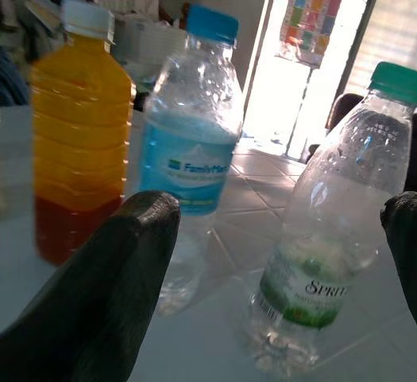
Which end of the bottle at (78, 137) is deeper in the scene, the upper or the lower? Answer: lower
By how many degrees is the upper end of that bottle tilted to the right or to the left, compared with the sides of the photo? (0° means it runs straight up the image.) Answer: right by 6 degrees
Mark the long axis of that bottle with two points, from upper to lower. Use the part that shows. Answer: (91, 4) and (66, 263)
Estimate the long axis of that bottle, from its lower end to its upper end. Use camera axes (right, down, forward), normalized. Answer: (0.23, -0.89, -0.40)
